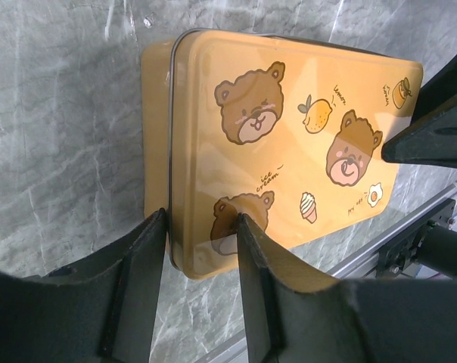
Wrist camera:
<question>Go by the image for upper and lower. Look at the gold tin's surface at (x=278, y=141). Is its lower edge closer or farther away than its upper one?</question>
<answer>Farther away.</answer>
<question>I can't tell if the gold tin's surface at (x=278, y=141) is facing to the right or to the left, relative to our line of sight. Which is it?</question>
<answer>To the right.</answer>
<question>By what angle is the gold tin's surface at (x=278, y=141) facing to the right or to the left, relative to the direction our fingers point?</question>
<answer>To the right by 37°.</answer>
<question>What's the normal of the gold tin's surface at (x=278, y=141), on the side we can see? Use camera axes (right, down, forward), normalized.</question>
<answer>x=0.58, y=0.30, z=-0.76</answer>
